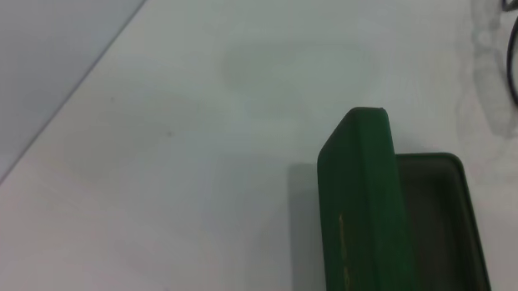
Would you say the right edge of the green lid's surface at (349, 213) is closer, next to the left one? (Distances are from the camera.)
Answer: yes
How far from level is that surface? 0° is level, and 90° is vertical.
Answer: 79 deg
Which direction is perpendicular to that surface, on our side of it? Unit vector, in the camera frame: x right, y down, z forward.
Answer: x=-0.99, y=-0.03, z=-0.12
